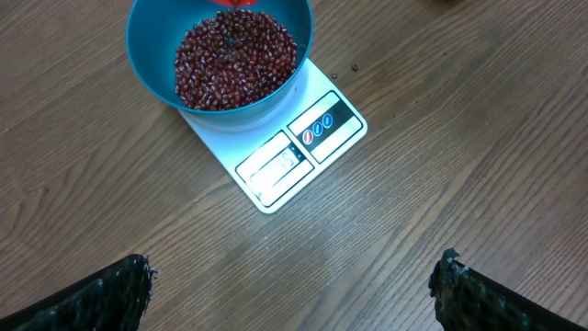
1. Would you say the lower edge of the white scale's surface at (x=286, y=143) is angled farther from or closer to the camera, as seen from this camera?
Closer
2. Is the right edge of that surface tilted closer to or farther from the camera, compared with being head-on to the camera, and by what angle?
Farther by 1°
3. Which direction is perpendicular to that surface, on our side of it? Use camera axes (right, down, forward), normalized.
[0.04, -0.15, -0.99]
